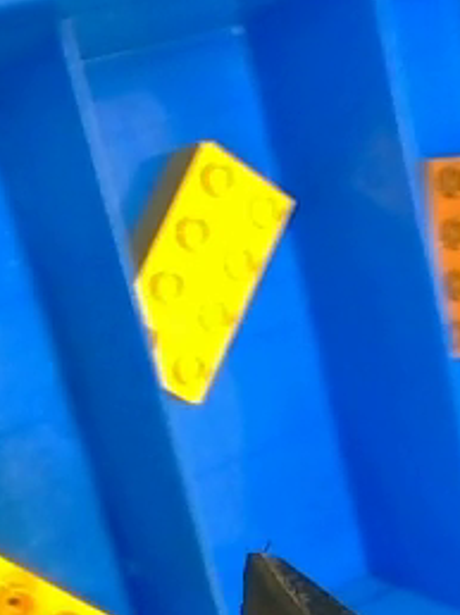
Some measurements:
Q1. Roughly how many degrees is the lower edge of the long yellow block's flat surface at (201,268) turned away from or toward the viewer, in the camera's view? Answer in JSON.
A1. {"direction": "toward", "degrees": 4}

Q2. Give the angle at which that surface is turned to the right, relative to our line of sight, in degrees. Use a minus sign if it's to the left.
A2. 28

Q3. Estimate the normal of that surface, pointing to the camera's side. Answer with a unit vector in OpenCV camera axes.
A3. [0.50, -0.02, -0.86]

